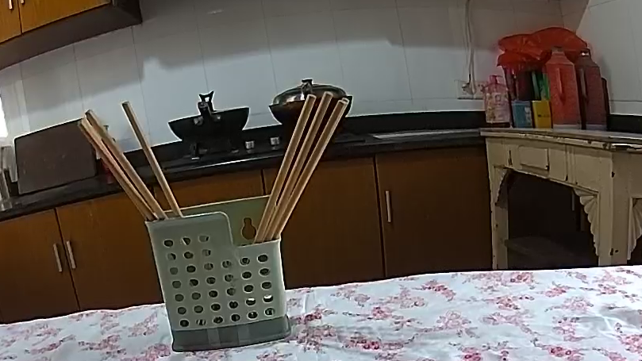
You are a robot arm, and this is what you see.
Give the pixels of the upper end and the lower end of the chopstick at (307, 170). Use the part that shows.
(346, 98) and (269, 243)
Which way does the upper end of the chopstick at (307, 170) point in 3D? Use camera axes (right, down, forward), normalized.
(0.46, -0.84, -0.29)
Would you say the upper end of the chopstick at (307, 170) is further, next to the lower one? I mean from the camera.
No.
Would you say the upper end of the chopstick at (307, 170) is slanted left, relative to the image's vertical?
No.
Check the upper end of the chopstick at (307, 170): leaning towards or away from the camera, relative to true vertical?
Towards.
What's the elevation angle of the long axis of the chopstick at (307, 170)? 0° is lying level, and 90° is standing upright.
55°.
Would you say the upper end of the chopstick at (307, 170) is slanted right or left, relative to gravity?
Right.
